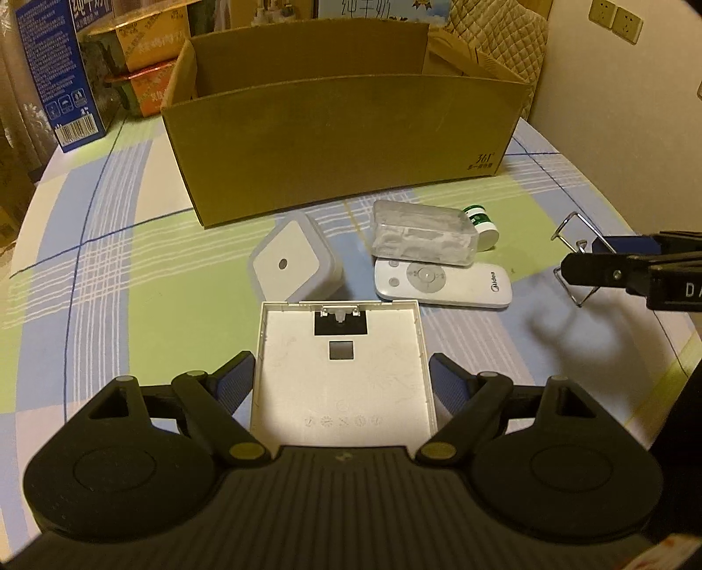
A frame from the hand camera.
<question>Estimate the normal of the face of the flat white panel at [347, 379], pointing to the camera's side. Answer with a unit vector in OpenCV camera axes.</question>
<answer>(0.00, -0.58, -0.82)</answer>
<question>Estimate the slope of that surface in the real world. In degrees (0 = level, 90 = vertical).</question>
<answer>5 degrees.</answer>
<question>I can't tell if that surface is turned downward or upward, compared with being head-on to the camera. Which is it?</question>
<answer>Up.</answer>
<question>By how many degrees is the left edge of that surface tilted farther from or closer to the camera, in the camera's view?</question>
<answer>Farther by 1 degree.</answer>
